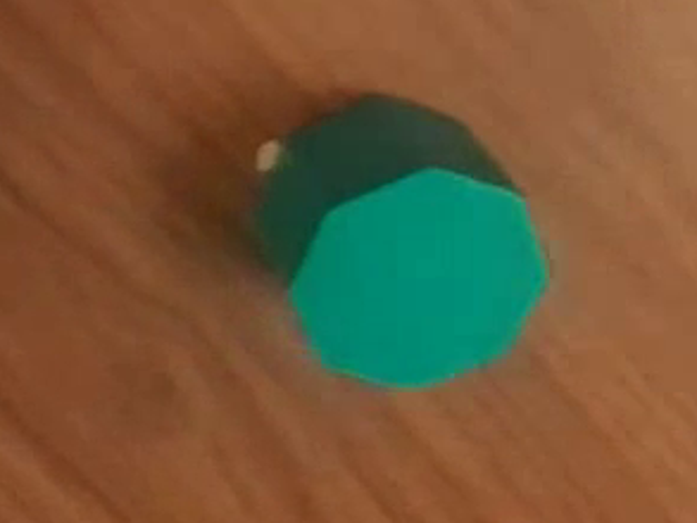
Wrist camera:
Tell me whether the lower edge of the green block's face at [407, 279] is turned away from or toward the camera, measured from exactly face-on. away
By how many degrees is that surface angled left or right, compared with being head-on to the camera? right by 14°
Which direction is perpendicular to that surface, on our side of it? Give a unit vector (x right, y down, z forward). [0.20, 0.34, -0.92]
